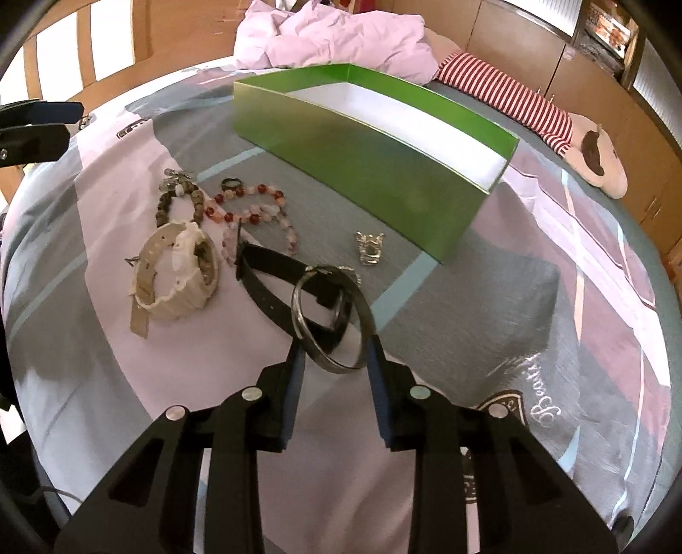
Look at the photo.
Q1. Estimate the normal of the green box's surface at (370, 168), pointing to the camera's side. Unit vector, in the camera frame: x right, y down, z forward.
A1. (-0.64, 0.60, -0.48)

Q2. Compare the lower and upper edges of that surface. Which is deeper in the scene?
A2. The lower edge.

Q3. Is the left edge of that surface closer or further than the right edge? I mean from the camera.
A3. Further.

